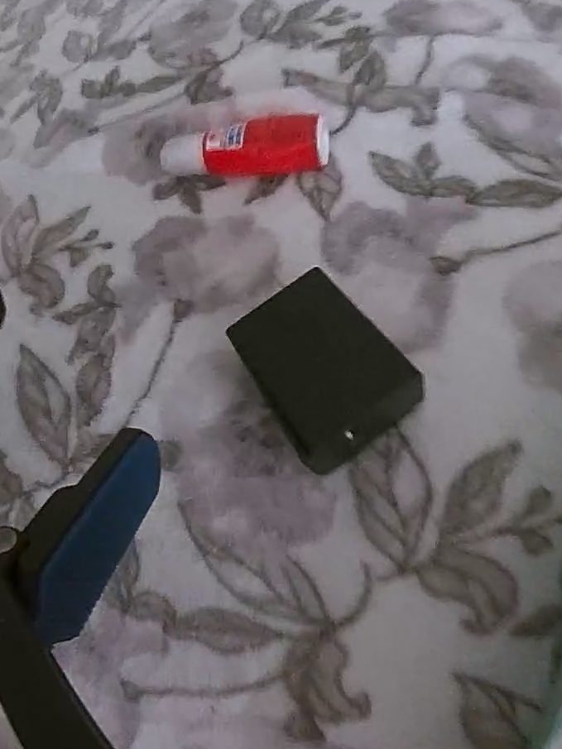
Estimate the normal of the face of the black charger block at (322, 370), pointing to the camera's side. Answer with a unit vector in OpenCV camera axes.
(-0.25, -0.34, -0.91)
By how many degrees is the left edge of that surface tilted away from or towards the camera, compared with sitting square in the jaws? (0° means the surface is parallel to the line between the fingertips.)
Away by 6°
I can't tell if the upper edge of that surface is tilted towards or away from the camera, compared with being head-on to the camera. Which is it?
Away
